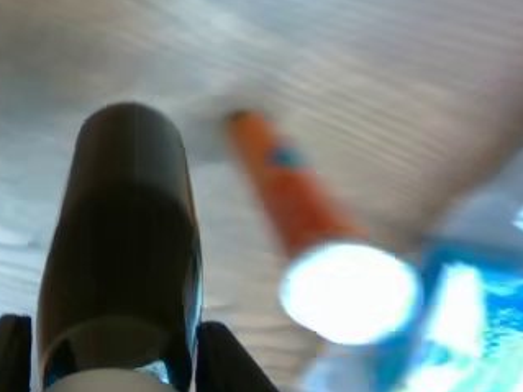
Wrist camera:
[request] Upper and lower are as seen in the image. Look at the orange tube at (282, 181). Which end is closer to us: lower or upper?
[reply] The lower end
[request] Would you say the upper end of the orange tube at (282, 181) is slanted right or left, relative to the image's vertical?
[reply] Left
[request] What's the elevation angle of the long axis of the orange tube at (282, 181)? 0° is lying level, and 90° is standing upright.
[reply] 90 degrees
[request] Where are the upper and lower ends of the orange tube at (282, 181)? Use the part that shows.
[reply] (238, 110) and (328, 256)
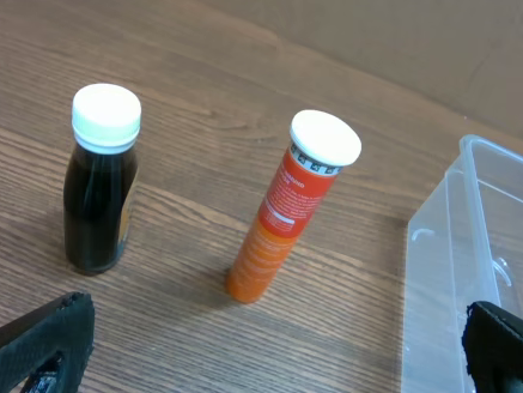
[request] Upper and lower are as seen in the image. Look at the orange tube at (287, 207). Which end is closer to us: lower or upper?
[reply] The upper end
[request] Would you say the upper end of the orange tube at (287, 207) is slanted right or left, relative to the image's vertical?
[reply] Right
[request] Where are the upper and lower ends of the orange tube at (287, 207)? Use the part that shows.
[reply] (337, 118) and (237, 300)
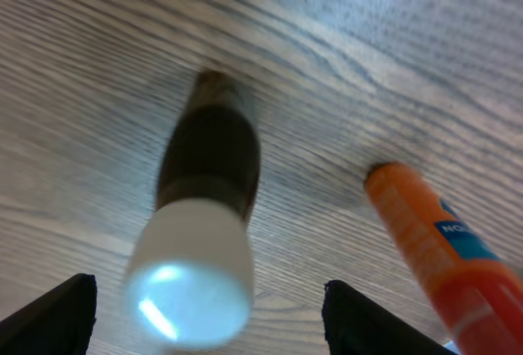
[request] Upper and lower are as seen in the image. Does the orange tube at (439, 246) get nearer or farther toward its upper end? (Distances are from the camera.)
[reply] Farther
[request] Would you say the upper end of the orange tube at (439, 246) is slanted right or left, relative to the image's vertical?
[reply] Left
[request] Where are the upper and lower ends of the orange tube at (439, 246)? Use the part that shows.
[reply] (381, 165) and (519, 354)
